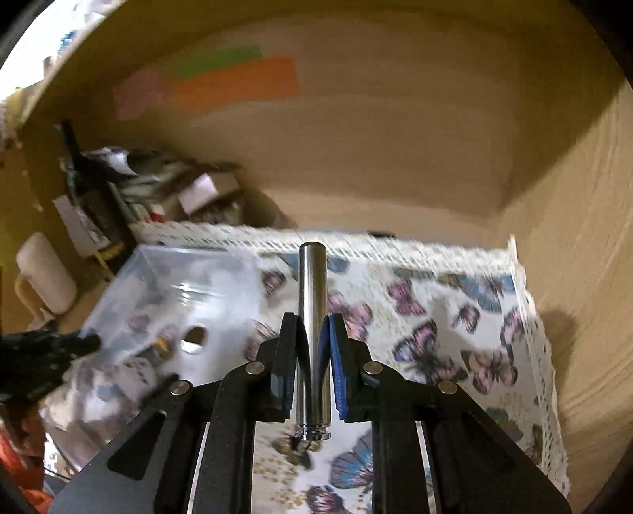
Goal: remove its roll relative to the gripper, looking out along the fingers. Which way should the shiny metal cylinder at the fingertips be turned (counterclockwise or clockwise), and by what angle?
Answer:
0°
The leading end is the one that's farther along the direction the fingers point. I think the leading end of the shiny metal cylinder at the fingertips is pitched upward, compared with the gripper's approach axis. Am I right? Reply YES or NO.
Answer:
YES
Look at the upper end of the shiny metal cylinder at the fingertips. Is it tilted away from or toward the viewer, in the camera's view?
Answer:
away from the viewer
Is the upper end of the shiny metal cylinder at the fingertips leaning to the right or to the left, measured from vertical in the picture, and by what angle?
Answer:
0°
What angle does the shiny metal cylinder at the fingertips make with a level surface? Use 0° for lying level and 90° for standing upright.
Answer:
20°
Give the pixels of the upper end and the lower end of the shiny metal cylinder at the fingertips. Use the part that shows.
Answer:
(313, 242) and (313, 441)
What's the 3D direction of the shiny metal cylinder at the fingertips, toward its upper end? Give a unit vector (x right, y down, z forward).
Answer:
(-0.01, -0.88, 0.47)
